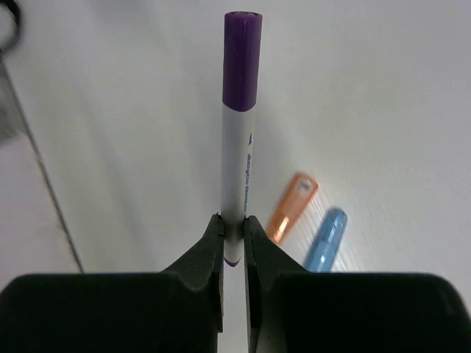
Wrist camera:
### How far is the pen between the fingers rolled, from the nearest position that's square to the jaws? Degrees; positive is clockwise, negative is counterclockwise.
3

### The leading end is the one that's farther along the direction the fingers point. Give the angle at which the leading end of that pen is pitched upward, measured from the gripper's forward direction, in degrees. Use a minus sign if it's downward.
73

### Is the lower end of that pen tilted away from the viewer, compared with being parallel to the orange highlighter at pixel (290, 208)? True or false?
True.

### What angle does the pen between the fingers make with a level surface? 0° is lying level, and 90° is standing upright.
31 degrees.

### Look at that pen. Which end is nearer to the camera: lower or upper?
Upper.

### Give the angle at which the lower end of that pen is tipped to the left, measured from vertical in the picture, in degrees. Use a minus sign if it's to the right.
2

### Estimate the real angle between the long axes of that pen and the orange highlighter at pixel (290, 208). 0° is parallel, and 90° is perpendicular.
35 degrees.

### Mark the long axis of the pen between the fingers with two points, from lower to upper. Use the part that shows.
(232, 266) and (242, 11)

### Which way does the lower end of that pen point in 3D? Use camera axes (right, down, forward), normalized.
(-0.03, 0.85, 0.53)

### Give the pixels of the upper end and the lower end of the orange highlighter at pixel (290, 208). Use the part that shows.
(310, 176) and (271, 240)

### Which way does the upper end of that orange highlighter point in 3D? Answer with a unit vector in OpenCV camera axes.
(0.49, -0.86, -0.13)

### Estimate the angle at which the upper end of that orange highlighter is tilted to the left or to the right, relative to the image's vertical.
31 degrees right.

